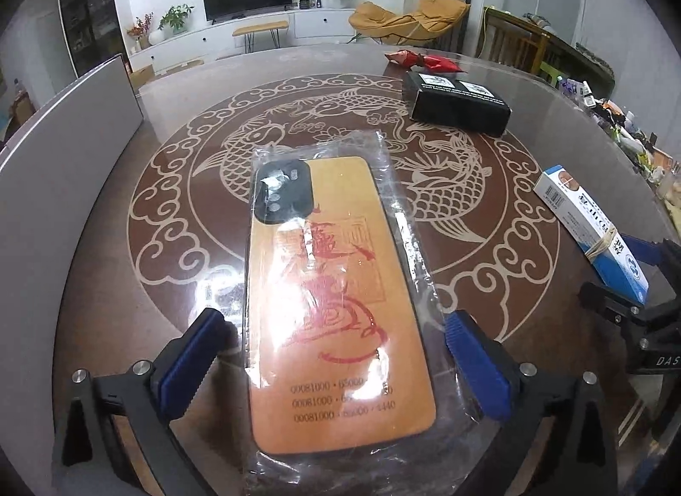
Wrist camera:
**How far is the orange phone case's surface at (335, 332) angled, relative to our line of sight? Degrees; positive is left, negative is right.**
0

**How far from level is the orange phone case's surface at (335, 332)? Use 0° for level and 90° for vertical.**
0 degrees.

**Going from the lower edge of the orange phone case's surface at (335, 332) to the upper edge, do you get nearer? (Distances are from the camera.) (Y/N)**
N

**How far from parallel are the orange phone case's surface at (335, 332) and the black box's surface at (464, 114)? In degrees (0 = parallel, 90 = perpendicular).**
84 degrees.

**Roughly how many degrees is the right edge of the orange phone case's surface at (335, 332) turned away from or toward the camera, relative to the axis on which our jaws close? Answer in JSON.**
{"direction": "toward", "degrees": 1}

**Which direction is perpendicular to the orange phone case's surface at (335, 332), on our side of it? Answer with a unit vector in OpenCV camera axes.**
x=0.02, y=-0.55, z=-0.84

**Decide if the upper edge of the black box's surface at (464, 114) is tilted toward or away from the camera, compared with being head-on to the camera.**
Toward.

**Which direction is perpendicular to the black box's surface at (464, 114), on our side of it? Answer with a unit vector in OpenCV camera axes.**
x=-0.02, y=0.78, z=-0.63

